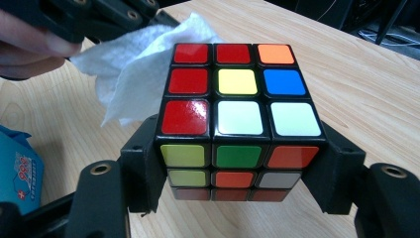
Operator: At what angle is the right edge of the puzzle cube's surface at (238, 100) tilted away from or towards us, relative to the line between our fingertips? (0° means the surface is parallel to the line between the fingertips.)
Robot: 1° towards us
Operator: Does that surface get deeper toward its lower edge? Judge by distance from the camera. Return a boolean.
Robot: false
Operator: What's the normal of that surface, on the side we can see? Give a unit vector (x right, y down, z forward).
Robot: (-0.01, -0.63, -0.77)
